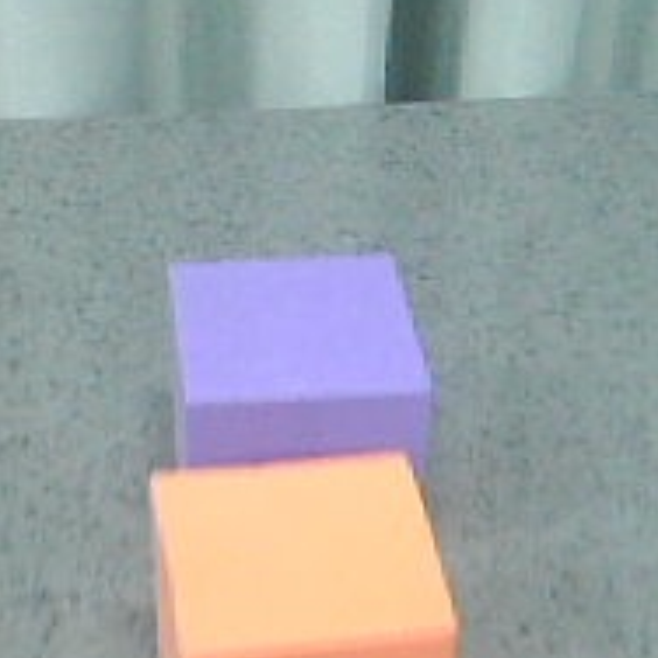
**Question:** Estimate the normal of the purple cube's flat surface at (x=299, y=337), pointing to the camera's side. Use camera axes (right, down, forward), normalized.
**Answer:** x=0.03, y=-0.82, z=-0.58

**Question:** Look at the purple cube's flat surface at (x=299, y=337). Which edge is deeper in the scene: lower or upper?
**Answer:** the upper edge

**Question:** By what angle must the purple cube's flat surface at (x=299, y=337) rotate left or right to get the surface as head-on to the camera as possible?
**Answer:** turn it 2 deg left

